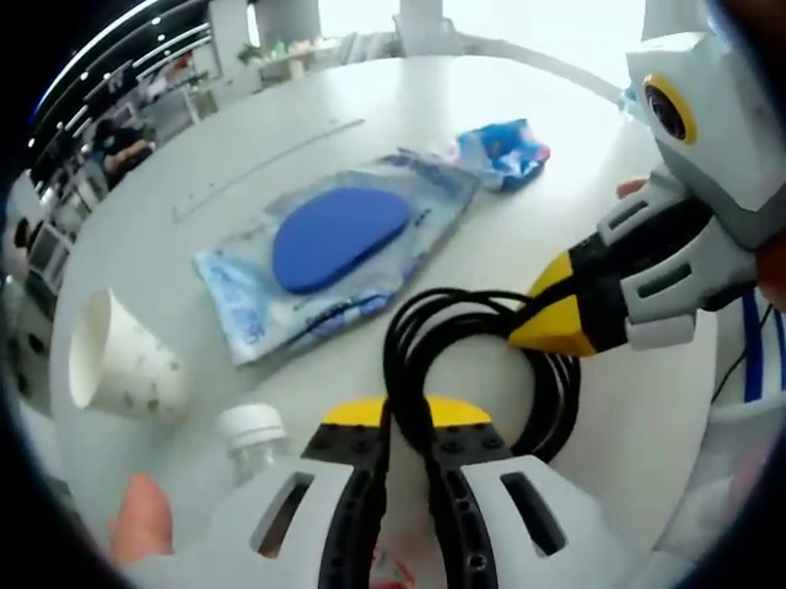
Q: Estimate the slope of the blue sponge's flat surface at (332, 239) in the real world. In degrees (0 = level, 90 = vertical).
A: 5°
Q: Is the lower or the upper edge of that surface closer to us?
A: lower
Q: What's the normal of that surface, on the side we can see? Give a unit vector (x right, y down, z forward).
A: (0.02, -0.46, -0.89)
